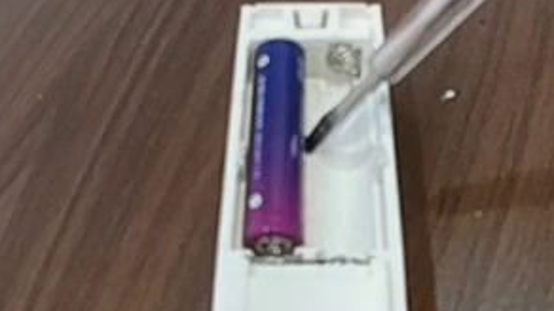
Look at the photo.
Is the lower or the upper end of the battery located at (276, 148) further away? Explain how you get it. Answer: Ends: upper (283, 41); lower (269, 255)
Axis, lower to upper (right, down, forward): (0.05, -0.81, 0.58)
Result: The upper end.
